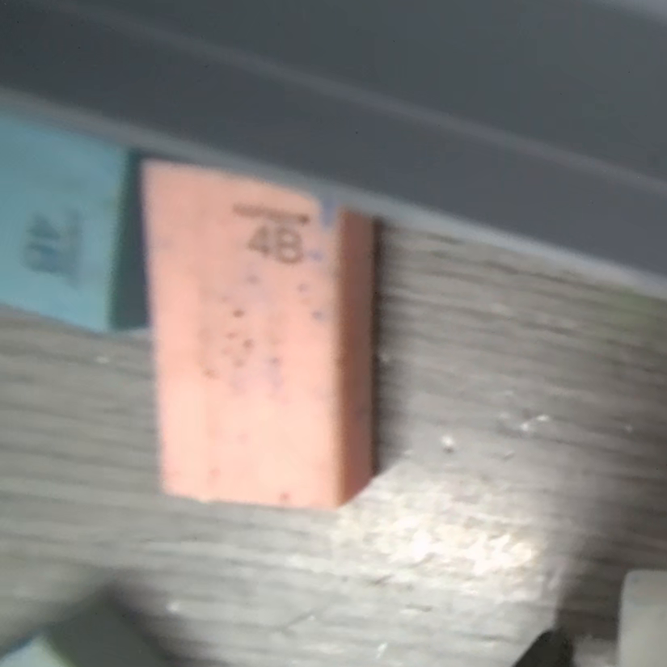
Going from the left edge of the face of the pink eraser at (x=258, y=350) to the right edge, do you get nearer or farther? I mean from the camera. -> nearer
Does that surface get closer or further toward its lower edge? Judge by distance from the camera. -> further
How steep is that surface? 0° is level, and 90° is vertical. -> 6°
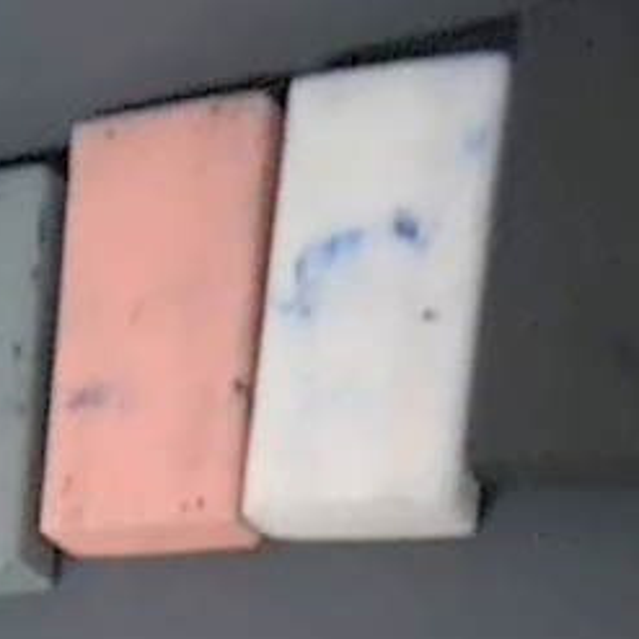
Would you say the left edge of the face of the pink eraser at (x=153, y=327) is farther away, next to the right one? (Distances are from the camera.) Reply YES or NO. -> YES
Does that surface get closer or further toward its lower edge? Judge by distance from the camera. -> closer
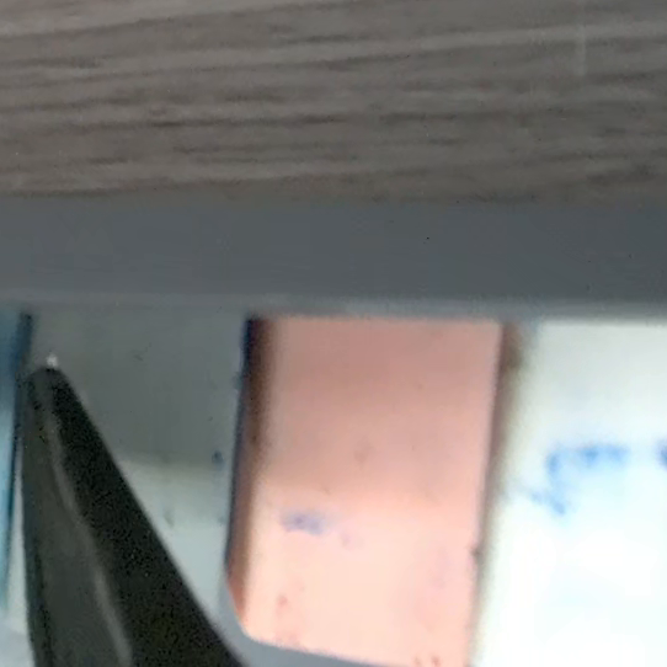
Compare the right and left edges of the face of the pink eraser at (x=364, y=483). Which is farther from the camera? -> the right edge
